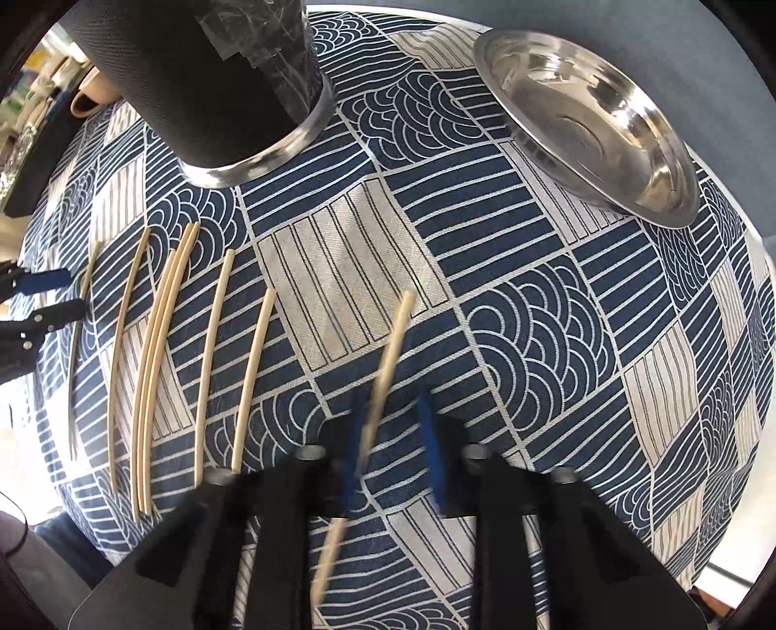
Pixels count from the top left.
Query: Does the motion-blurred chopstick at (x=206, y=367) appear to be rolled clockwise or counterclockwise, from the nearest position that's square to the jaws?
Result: Clockwise
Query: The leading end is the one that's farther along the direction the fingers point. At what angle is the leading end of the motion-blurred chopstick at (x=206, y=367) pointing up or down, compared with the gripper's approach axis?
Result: 69° up
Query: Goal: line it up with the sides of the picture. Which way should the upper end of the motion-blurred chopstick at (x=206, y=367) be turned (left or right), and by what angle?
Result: Turn it 8° left
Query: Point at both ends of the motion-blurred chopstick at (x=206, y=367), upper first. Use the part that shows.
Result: (x=232, y=249) and (x=199, y=487)
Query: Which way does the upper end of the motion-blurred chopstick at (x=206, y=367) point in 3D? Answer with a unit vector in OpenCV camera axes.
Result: [0.18, -0.97, 0.13]
